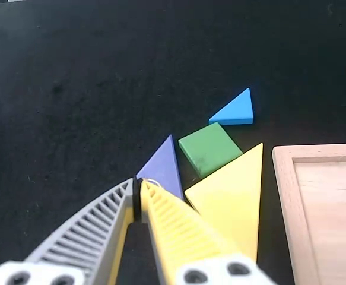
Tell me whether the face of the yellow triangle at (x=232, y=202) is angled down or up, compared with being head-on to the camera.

Up

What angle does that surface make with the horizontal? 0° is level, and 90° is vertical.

2°

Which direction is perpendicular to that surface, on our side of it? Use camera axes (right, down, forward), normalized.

(-0.08, -0.53, -0.84)

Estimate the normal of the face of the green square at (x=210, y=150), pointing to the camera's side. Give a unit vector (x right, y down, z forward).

(-0.09, -0.53, -0.84)

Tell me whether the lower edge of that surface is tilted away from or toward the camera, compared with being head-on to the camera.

Toward the camera

